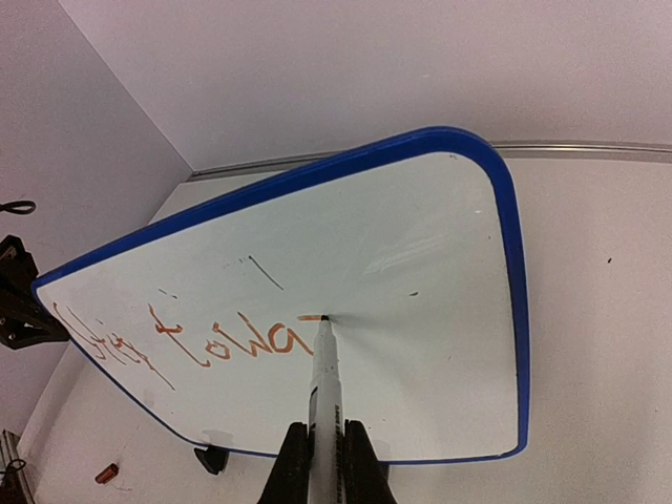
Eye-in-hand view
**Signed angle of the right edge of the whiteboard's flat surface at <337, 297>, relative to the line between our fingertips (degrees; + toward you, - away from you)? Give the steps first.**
Normal (right, down, forward): x=-0.21, y=0.60, z=-0.77
Line between the fingertips: x=1.00, y=-0.01, z=0.02
Result: 13

